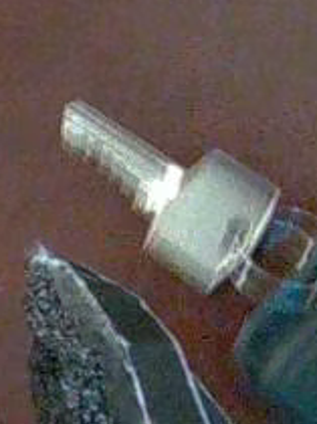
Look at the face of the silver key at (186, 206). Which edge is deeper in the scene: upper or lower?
Upper.
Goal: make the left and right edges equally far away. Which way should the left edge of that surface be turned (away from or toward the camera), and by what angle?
Turn it away from the camera by 14 degrees.
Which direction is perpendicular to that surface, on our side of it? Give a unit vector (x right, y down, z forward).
[0.19, -0.38, -0.90]
